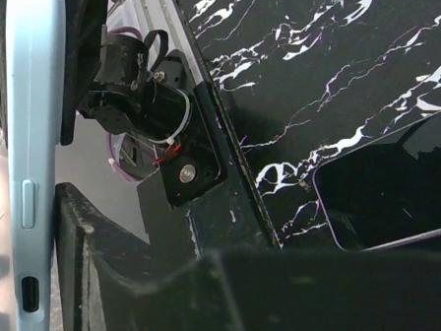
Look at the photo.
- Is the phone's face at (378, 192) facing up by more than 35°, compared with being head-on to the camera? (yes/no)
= No
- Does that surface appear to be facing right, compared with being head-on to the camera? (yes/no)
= No
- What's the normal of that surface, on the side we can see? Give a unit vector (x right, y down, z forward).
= x=-0.65, y=-0.31, z=-0.69
